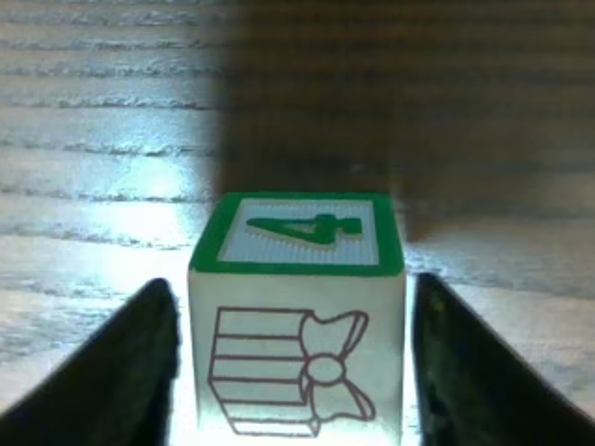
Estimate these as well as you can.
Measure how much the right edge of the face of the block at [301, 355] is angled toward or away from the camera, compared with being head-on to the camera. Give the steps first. Normal (right, down, forward): [-0.04, 0.36, -0.93]
Result: toward the camera by 2 degrees
